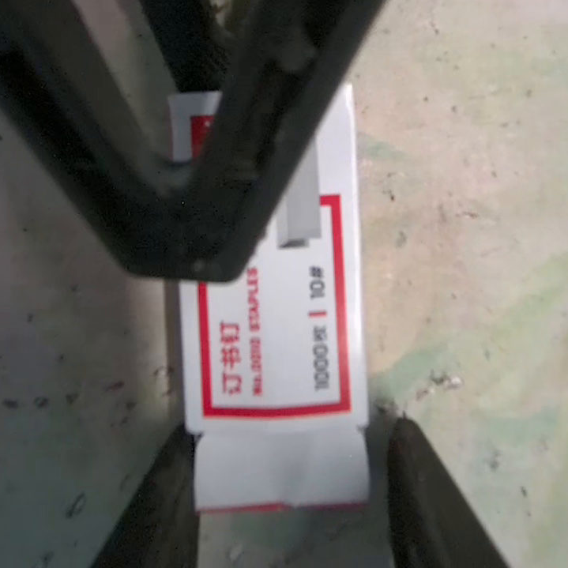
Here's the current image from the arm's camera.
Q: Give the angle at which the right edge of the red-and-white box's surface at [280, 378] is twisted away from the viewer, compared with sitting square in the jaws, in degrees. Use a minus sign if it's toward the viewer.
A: 3
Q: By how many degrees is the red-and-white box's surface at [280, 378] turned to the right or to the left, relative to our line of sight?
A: 2 degrees right
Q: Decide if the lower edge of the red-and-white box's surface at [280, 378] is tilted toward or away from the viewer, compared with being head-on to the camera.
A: away
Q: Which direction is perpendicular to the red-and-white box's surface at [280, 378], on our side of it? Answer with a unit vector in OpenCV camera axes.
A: (0.04, 0.23, -0.97)
